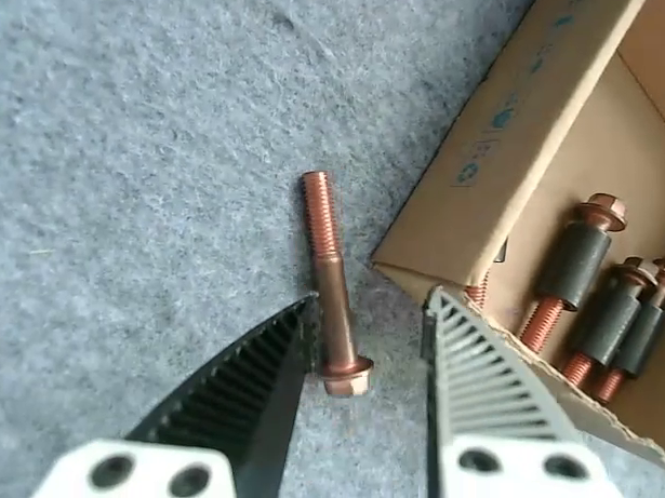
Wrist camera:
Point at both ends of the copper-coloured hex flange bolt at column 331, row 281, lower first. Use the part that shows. column 348, row 396 and column 315, row 171
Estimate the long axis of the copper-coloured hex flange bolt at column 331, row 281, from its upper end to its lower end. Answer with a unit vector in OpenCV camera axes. (0.14, 0.99, 0.10)
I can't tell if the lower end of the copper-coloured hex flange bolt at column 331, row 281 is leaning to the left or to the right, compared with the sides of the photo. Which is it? To the right.
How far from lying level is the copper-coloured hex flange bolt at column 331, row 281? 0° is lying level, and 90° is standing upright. 3 deg.
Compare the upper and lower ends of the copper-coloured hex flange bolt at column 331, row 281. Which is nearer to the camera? The upper end.
